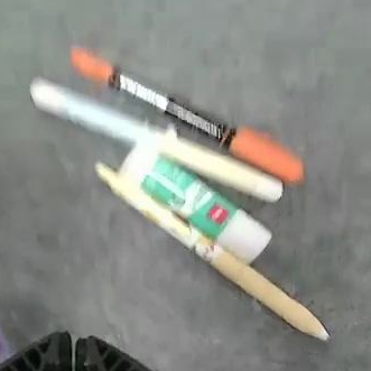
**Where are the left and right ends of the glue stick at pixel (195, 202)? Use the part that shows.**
(128, 156) and (263, 249)

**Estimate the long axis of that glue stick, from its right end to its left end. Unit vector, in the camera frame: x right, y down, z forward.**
[-0.82, -0.57, 0.08]

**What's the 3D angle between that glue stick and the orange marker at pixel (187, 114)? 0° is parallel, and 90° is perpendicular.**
7°

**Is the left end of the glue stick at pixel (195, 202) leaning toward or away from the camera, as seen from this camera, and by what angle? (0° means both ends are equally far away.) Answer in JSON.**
{"direction": "away", "degrees": 3}

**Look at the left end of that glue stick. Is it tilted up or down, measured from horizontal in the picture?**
up

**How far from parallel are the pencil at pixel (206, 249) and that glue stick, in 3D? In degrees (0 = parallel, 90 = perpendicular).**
1°

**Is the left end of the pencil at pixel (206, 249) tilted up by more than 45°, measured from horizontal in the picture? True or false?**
false

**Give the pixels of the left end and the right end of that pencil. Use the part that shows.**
(94, 167) and (328, 338)

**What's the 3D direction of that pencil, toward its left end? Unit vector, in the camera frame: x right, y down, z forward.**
[-0.81, -0.59, 0.08]

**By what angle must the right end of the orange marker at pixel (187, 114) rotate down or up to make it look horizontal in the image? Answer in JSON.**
{"turn": "up", "degrees": 27}

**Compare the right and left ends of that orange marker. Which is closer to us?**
right

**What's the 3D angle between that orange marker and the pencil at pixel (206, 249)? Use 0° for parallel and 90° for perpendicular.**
8°

